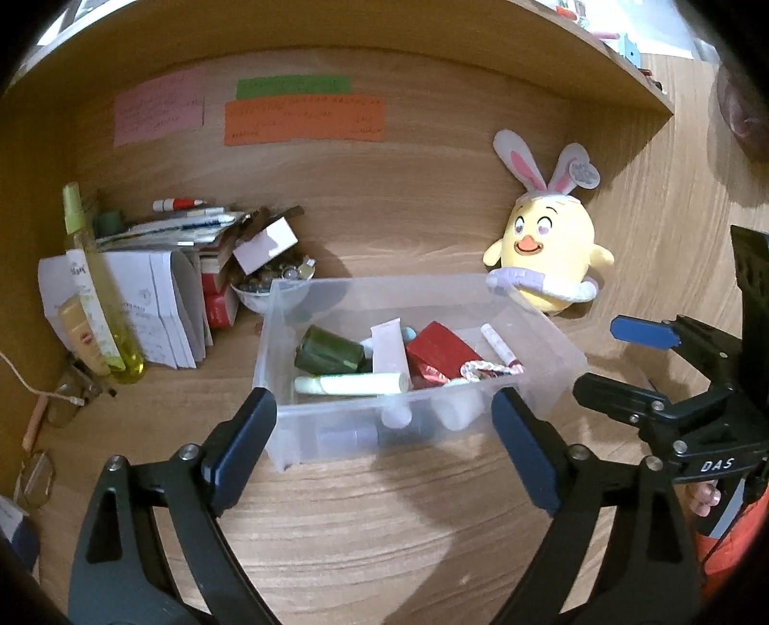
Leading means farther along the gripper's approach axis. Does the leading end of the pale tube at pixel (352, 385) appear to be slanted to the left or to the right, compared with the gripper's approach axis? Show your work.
Ends: left (294, 386); right (410, 382)
Axis, right to left (right, down, forward): x=-0.86, y=0.17, z=0.48
Fingers: x=-0.01, y=-0.27, z=0.96
Result: left
